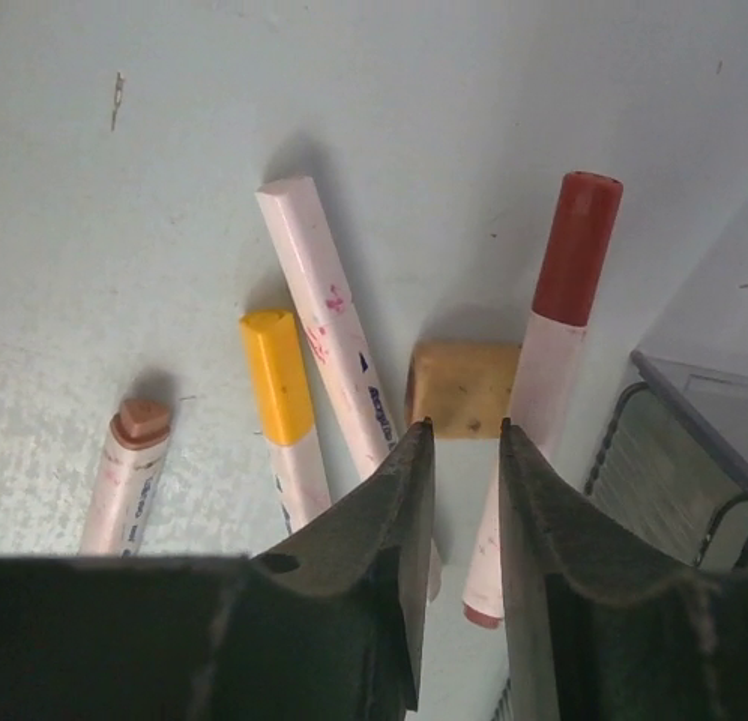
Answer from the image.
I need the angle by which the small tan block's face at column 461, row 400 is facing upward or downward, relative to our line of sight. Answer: Downward by 27 degrees
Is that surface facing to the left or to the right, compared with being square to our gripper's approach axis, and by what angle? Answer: To the right by 9 degrees
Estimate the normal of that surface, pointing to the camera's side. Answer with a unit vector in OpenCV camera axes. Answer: [0.01, 0.40, -0.92]
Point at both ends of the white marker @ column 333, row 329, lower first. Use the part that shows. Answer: column 384, row 471 and column 281, row 180
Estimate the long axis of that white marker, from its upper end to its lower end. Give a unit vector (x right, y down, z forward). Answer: [0.29, 0.87, 0.40]
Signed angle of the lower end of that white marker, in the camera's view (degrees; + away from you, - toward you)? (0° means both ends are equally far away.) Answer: 21
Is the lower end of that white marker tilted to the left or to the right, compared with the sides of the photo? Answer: To the right
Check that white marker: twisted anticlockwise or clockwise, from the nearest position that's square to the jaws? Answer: Anticlockwise
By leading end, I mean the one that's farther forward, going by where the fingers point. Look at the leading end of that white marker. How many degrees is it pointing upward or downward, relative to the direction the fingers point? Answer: Upward by 66 degrees
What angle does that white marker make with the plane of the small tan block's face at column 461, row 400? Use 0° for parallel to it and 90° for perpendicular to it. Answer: 1 degree
